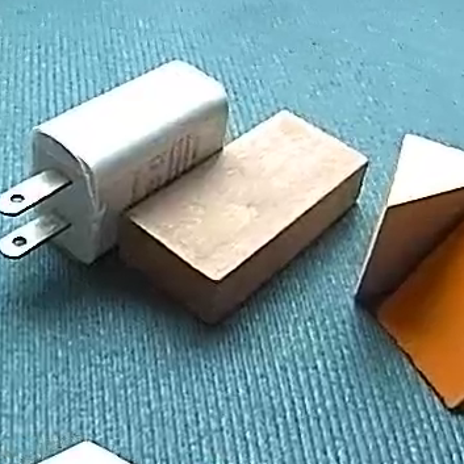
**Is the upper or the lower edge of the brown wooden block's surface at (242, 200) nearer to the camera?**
lower

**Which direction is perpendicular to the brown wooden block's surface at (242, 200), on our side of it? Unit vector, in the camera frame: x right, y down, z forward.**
[0.15, -0.70, -0.70]

